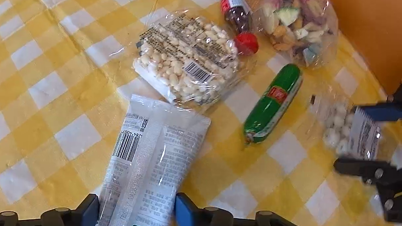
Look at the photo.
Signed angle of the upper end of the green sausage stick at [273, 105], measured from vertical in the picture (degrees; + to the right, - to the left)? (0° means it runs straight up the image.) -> 33
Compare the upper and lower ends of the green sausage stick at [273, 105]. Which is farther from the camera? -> The upper end.
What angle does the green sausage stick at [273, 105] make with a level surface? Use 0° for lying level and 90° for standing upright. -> 3 degrees.
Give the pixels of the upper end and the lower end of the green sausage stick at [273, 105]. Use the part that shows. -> [297, 66] and [247, 143]
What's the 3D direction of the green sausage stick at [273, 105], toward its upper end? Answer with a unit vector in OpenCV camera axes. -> x=0.61, y=-0.71, z=0.37
